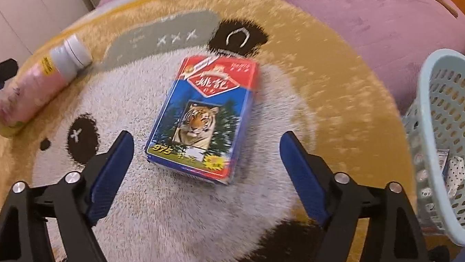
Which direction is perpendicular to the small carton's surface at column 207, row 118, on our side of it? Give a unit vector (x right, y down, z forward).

(-0.13, -0.35, -0.93)

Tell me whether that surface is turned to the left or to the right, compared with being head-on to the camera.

Left.

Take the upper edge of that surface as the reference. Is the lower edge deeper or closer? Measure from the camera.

Closer.

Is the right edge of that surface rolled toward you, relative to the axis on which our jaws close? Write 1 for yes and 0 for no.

1

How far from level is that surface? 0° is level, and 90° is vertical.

1°.

